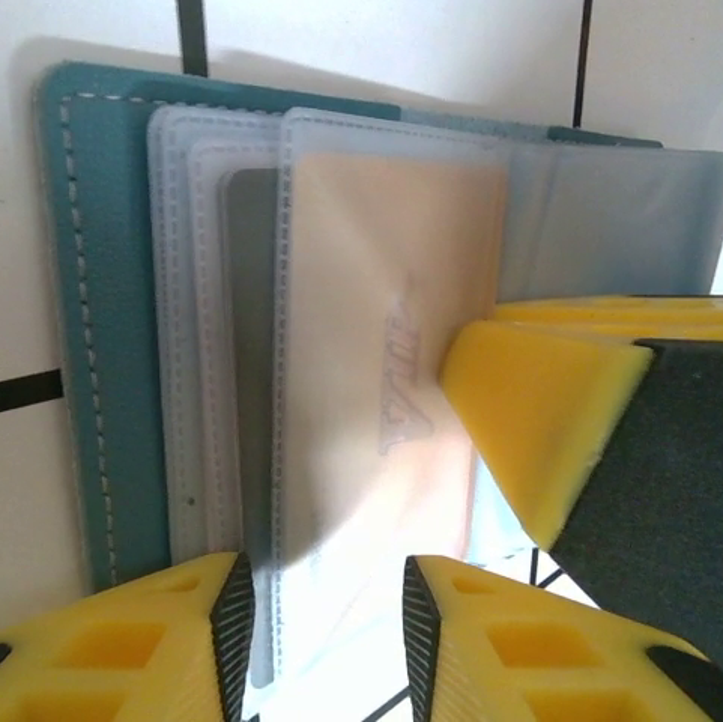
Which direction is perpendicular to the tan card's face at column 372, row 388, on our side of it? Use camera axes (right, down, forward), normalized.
x=0.69, y=0.25, z=-0.68
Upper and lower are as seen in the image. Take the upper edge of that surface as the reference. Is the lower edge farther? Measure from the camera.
Yes
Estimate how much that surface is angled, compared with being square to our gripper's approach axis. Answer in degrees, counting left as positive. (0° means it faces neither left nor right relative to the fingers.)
-40
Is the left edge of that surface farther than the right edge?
No
